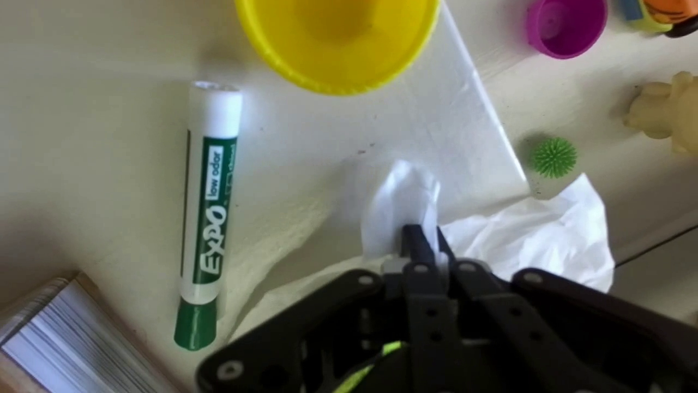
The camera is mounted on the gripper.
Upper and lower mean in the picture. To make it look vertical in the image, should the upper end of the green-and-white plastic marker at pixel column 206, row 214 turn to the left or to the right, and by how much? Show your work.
Ends: upper column 218, row 84; lower column 195, row 350
Result: turn it left by 5°
